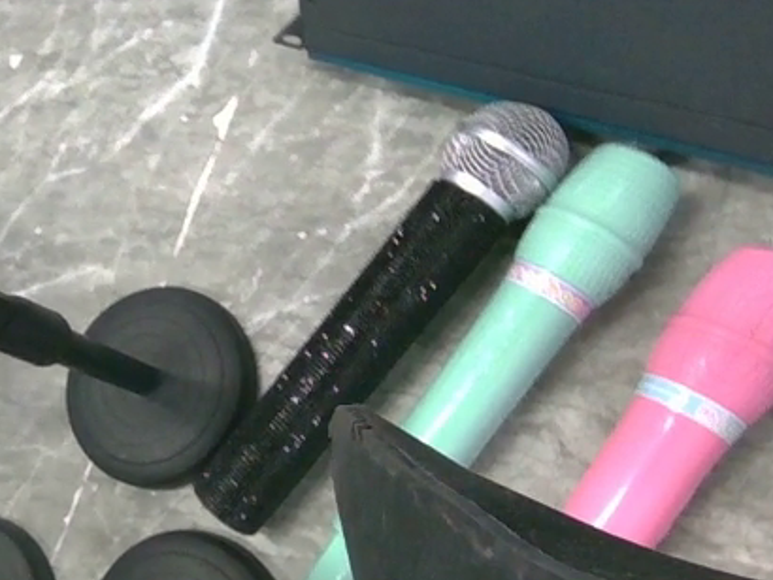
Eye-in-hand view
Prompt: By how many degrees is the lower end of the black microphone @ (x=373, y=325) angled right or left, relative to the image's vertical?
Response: Left by 39°

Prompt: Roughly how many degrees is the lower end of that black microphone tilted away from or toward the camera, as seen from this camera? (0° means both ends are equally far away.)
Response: 0°

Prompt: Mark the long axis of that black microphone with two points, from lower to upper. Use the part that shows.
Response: (x=215, y=516) and (x=546, y=113)

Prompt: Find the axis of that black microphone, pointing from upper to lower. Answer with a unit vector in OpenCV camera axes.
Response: (-0.62, 0.79, -0.04)

